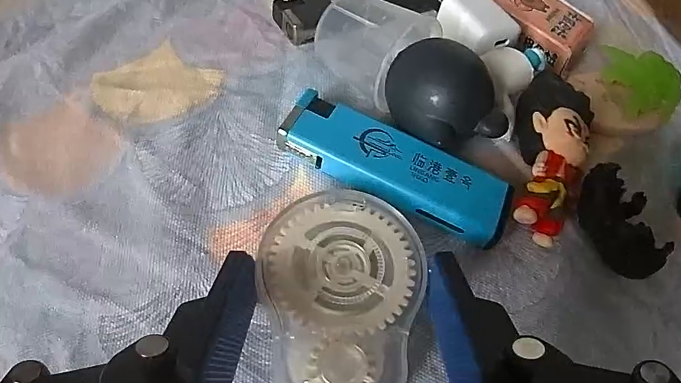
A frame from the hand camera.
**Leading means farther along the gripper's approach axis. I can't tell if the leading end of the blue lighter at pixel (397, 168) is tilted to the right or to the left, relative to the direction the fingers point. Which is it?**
To the left.

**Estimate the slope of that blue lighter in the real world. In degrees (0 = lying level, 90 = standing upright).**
1 degree.

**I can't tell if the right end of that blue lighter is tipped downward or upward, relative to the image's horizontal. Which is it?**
Downward.

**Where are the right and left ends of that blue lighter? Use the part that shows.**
(507, 224) and (286, 112)

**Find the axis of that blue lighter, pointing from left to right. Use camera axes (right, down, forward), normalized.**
[0.88, 0.46, -0.13]

